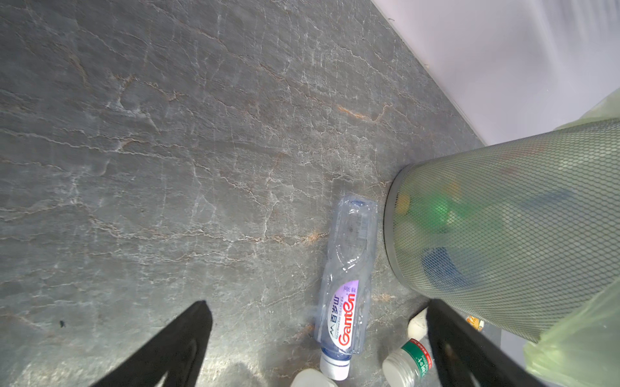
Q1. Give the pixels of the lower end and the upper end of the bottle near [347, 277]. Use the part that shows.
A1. [334, 379] and [358, 195]

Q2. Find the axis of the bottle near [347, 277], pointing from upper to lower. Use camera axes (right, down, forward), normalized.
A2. x=-0.20, y=0.94, z=-0.26

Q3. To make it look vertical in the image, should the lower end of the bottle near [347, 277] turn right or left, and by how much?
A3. Turn it right by 8 degrees

